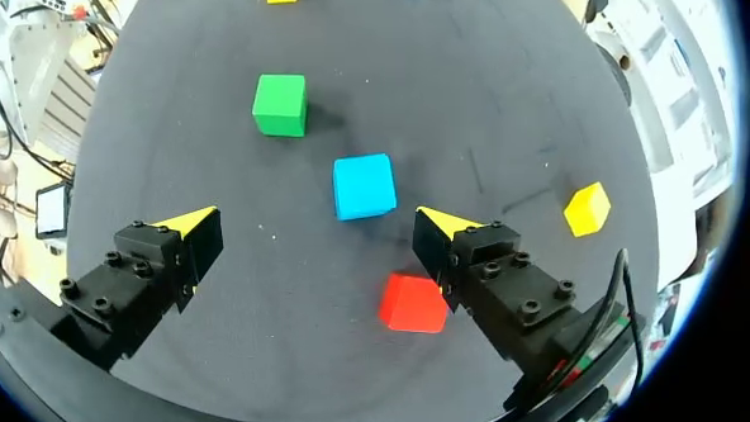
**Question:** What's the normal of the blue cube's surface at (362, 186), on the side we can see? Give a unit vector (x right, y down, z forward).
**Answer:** [0.17, -0.13, -0.98]

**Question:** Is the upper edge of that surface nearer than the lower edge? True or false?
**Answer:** False.

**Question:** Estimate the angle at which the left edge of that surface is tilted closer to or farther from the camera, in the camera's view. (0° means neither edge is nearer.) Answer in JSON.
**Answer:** {"direction": "closer", "degrees": 7}

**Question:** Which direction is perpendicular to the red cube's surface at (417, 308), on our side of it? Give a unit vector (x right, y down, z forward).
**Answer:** [0.14, -0.13, -0.98]

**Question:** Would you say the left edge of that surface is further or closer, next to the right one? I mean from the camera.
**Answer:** Closer.

